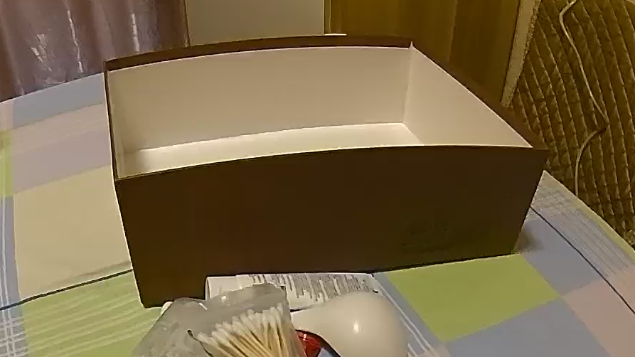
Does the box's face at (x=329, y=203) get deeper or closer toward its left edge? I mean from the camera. Closer.
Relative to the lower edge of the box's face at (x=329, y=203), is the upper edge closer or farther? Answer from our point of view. Closer.
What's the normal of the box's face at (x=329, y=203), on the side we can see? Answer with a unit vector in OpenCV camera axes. x=0.32, y=0.54, z=-0.78
